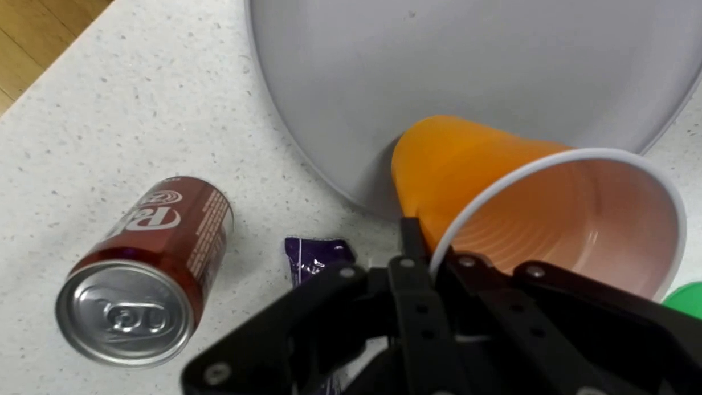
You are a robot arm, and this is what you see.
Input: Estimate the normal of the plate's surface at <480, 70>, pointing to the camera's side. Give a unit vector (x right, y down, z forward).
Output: [0.09, 0.35, -0.93]
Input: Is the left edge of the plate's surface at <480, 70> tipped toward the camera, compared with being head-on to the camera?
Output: yes
